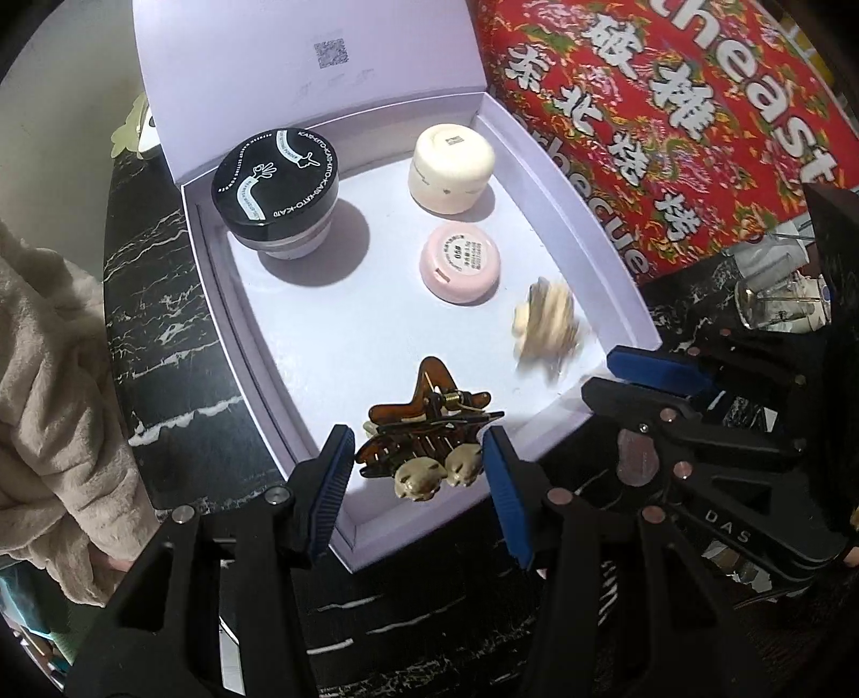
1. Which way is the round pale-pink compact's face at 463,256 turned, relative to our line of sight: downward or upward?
up
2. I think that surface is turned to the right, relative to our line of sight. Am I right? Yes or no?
yes
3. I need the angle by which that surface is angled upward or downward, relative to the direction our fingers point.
up by 27 deg
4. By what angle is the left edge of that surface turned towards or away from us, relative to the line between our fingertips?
towards by 10 deg
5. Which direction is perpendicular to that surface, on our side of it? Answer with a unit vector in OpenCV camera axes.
[0.22, -0.19, -0.96]
